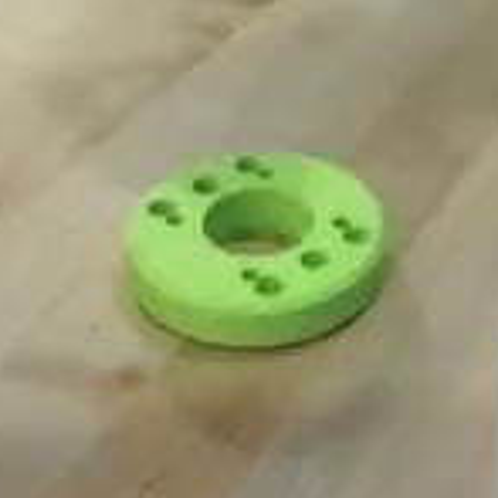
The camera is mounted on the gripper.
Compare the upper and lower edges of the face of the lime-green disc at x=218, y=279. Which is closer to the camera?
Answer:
lower
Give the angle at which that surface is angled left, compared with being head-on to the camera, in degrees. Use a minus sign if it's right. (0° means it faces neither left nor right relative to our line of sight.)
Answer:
7
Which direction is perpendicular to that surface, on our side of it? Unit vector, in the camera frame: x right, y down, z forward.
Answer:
(-0.06, -0.77, -0.63)
